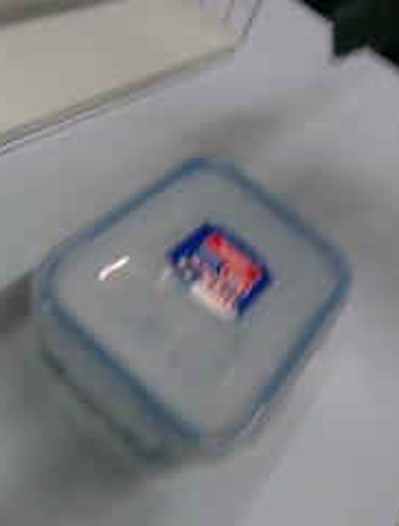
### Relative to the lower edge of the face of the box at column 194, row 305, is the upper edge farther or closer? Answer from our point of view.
farther

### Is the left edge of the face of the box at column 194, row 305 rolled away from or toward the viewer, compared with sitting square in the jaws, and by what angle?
17° toward the viewer

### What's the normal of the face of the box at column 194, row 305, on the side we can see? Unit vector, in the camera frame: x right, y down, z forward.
(0.39, -0.55, -0.74)

